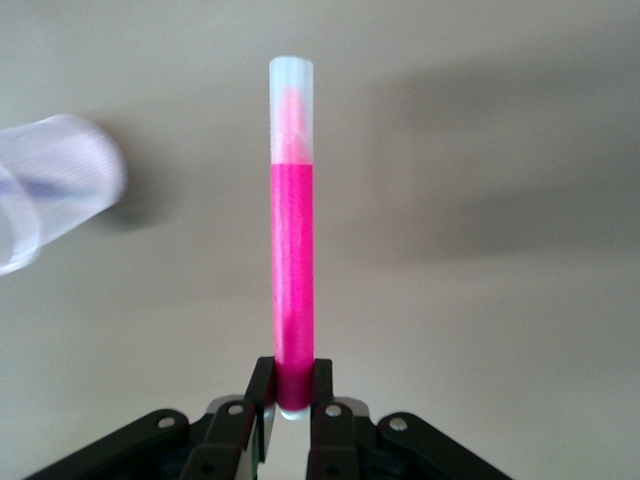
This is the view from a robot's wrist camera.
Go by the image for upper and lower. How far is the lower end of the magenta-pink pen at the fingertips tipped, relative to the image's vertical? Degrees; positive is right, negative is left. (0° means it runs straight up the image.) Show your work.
Ends: lower (295, 418); upper (291, 56)
Result: 1
